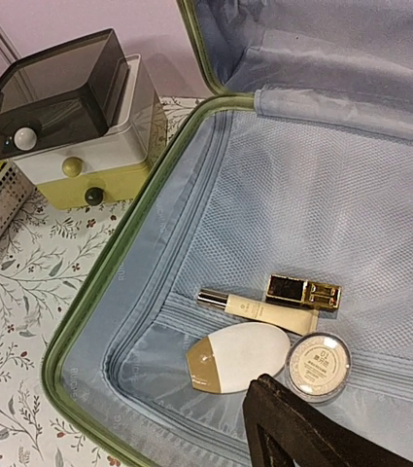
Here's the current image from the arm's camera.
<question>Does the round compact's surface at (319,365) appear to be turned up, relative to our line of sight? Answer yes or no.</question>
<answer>Yes</answer>
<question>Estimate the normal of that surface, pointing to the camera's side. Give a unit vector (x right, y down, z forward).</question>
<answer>(-0.25, -0.56, -0.79)</answer>
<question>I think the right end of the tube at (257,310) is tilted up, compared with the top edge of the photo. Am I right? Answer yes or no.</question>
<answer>No</answer>
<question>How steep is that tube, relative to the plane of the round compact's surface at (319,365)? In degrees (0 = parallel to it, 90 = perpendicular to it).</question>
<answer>19°</answer>
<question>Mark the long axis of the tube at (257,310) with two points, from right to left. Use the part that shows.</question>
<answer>(316,325) and (197,295)</answer>
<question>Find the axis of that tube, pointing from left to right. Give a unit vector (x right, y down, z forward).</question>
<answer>(0.97, 0.23, -0.05)</answer>
